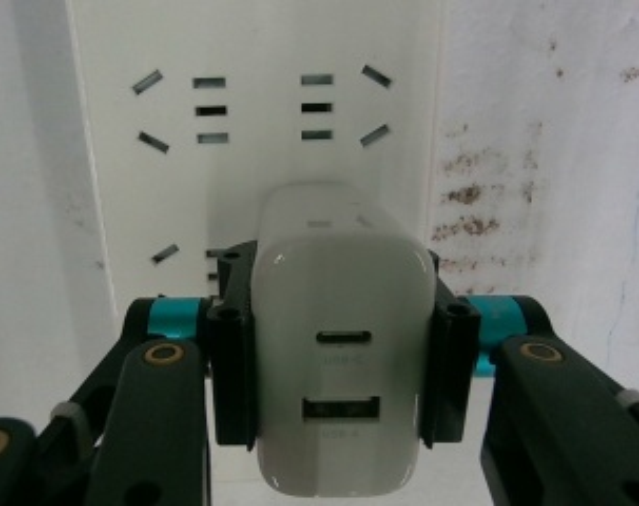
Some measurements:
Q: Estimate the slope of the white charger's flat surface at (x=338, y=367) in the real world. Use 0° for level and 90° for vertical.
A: 3°
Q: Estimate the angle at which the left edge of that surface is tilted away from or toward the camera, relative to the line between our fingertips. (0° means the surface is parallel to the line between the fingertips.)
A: 0°
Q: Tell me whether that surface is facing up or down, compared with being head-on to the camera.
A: down
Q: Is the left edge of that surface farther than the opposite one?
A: no
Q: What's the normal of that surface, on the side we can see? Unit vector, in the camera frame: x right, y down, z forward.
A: [0.10, 0.29, -0.95]
